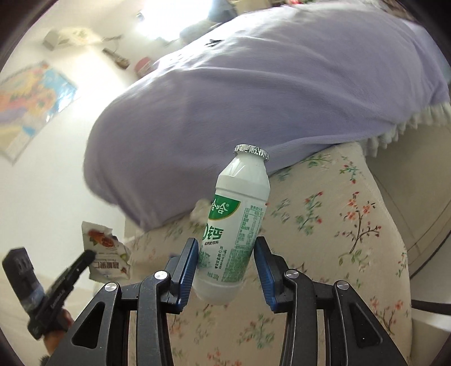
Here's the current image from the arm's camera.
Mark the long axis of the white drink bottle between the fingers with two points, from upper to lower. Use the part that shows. (x=251, y=145) and (x=212, y=304)
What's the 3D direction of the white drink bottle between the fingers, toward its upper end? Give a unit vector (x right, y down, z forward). [0.23, -0.97, 0.04]
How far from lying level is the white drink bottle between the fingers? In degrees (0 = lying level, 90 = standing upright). 17°.
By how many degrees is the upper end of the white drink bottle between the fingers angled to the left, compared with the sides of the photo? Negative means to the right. -14
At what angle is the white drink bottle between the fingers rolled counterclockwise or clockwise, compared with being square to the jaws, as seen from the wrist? 13° clockwise.
